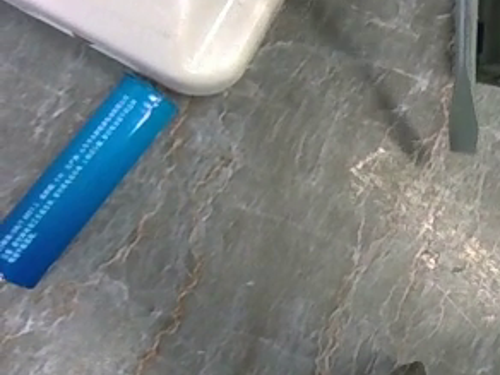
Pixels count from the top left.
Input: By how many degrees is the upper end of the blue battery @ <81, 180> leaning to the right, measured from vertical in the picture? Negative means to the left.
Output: 39
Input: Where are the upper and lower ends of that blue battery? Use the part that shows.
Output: <154, 88> and <1, 280>
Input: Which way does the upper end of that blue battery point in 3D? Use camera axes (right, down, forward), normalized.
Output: [0.58, -0.82, 0.03]
